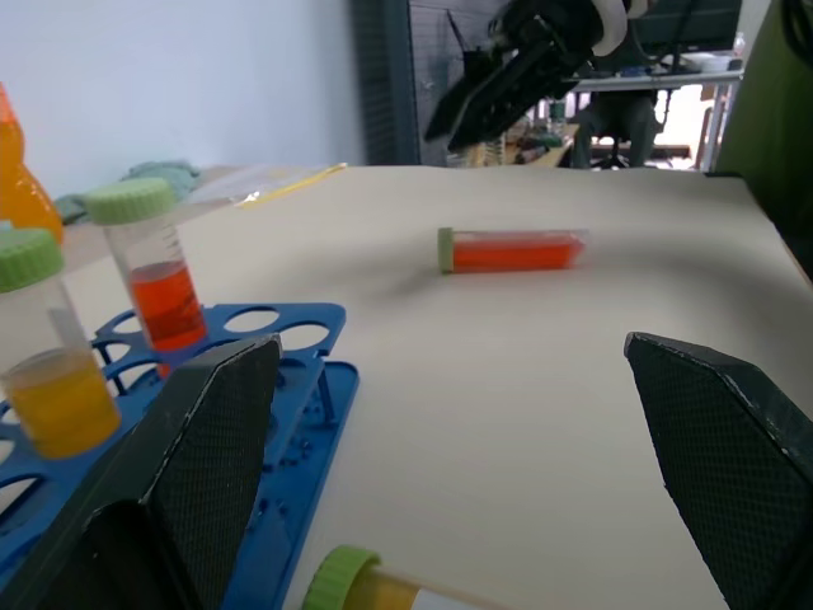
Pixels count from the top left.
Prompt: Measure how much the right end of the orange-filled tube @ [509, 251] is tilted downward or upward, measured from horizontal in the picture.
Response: up by 1°

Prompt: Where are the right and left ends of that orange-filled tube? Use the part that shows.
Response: [583, 250] and [438, 253]

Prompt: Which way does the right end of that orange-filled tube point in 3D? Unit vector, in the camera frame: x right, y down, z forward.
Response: (1.00, -0.02, -0.08)

